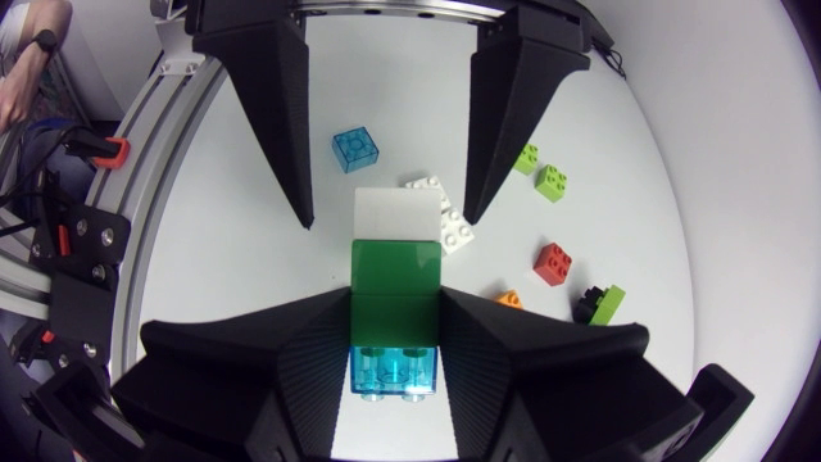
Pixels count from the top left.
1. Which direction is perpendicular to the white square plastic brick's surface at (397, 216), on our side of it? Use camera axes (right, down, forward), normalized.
[0.07, -0.12, -0.99]
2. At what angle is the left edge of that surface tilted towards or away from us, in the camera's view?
1 deg towards
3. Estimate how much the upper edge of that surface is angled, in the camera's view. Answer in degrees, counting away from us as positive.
10
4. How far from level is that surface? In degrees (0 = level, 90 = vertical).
18 deg
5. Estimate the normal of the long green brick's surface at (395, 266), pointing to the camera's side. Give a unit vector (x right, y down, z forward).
[0.07, -0.13, -0.99]
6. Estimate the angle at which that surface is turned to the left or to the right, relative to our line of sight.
1 deg right
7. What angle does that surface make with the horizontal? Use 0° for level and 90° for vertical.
17 deg
